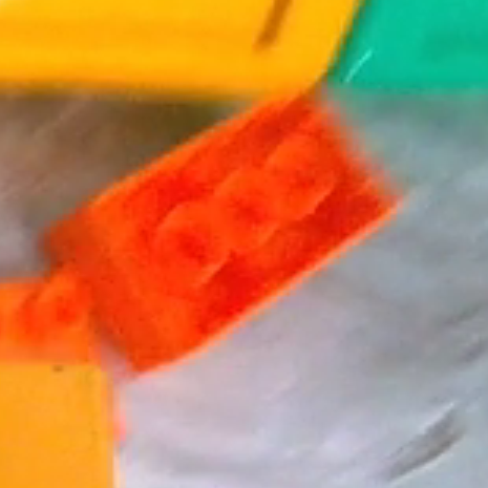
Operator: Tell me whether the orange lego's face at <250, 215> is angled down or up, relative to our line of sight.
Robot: Up
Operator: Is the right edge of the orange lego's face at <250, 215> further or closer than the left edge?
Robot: Further
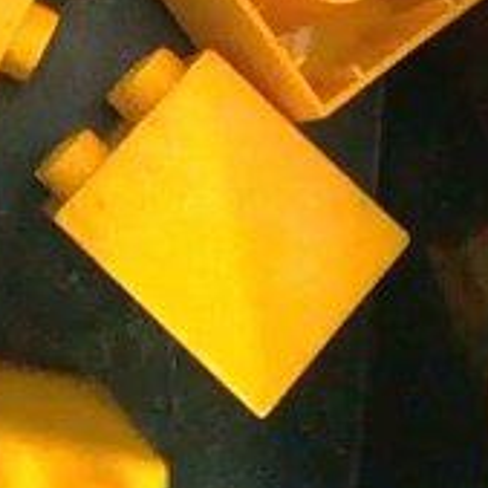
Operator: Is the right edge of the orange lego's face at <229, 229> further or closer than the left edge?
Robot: Further
